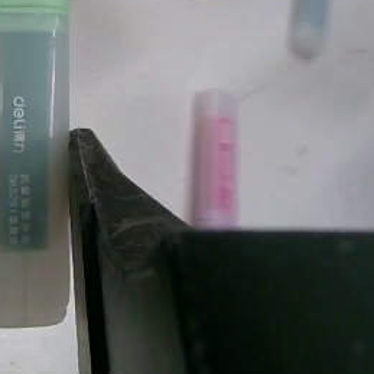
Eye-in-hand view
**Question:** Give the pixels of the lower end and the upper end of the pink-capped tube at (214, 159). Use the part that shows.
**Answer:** (214, 230) and (213, 90)

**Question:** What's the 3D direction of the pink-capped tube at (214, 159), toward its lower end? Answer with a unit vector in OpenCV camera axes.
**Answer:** x=-0.03, y=0.96, z=-0.28

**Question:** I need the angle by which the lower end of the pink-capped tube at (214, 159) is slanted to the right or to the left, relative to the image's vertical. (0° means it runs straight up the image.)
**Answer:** 0 degrees

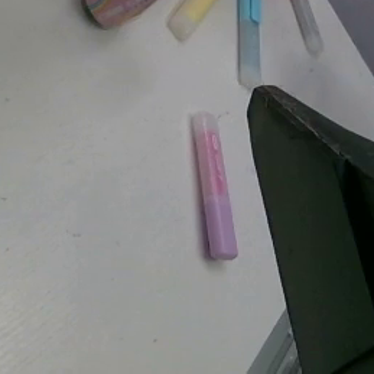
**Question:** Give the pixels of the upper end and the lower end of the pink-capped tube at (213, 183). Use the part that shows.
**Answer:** (202, 112) and (224, 259)

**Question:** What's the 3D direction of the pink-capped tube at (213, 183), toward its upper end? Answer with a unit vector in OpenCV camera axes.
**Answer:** x=-0.10, y=-0.94, z=0.31

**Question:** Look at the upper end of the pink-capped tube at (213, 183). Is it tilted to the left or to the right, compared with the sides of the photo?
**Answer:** Left

